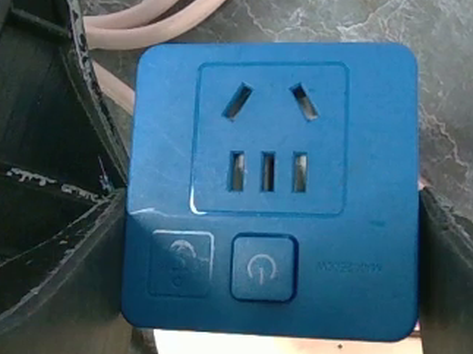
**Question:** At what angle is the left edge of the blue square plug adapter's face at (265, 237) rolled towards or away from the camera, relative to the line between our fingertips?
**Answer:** 6° away from the camera.

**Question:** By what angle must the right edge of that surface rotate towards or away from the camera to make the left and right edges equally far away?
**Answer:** Turn it 8° away from the camera.

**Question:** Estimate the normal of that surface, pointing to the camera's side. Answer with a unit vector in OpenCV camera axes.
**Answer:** x=-0.18, y=-0.04, z=-0.98

